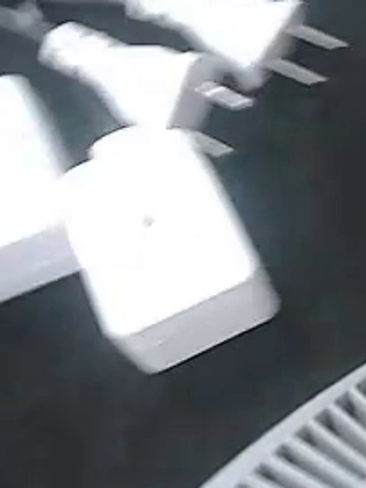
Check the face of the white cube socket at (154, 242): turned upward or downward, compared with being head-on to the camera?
upward
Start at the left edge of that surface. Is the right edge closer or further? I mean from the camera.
closer
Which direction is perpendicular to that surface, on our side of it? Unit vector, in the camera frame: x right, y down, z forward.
x=-0.31, y=-0.54, z=-0.79
